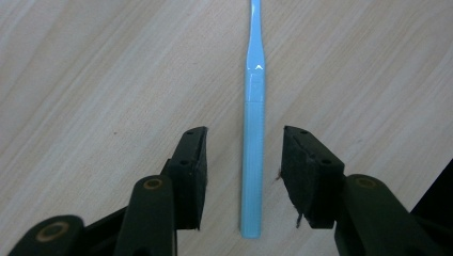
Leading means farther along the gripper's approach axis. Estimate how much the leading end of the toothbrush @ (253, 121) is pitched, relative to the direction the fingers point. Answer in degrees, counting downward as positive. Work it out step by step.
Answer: Ends: upper (256, 0); lower (251, 238)
Axis, lower to upper (right, down, forward): x=0.02, y=-1.00, z=-0.01
Fingers: x=0.00, y=-0.30, z=0.95
Result: -73
